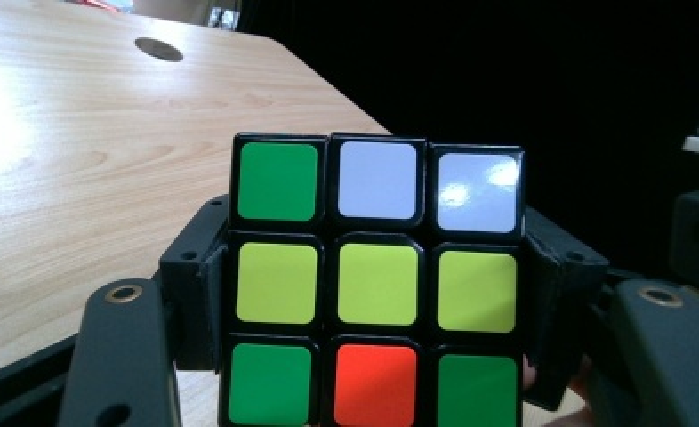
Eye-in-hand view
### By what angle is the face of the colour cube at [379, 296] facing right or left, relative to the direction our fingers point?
left by 4 deg

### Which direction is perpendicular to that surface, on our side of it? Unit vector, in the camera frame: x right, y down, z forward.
[0.00, -0.10, -1.00]

